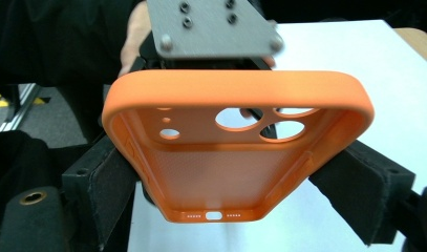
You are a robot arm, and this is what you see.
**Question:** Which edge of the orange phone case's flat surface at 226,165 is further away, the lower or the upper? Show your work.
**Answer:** Normal (right, down, forward): [0.04, 0.81, -0.58]
Result: the lower edge

